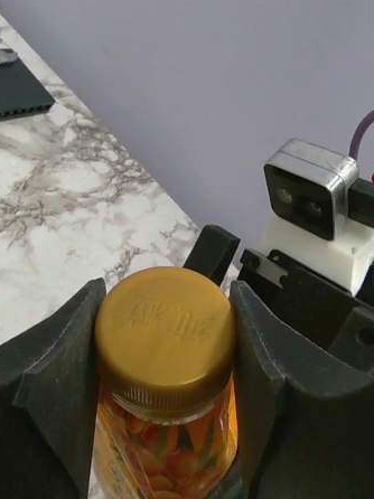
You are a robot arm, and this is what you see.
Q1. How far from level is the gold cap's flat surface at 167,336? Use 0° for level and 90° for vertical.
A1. 38 degrees.

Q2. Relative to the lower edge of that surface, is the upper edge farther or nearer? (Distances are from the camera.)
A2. Farther.

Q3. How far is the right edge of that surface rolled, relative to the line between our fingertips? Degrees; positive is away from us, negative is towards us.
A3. 1

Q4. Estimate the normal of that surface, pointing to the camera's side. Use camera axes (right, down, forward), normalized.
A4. x=0.02, y=-0.67, z=-0.74

